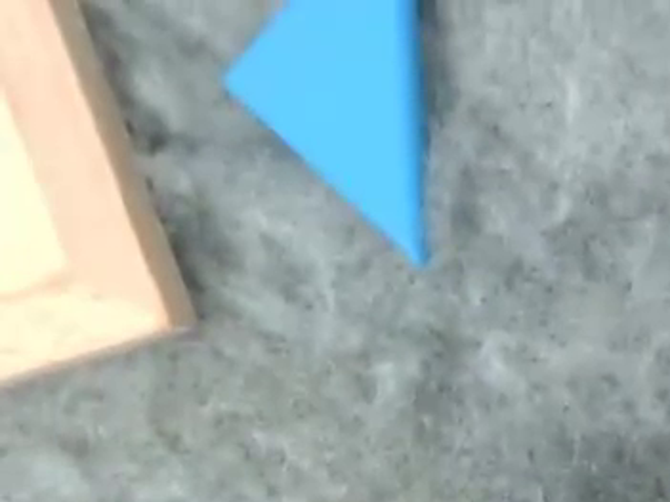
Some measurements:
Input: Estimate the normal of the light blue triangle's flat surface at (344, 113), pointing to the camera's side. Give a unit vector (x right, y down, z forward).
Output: x=-0.22, y=-0.09, z=-0.97
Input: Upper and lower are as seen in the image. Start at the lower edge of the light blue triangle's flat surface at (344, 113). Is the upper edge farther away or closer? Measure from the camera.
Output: farther away
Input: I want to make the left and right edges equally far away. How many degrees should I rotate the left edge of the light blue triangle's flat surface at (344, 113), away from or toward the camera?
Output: turn it toward the camera by 12 degrees
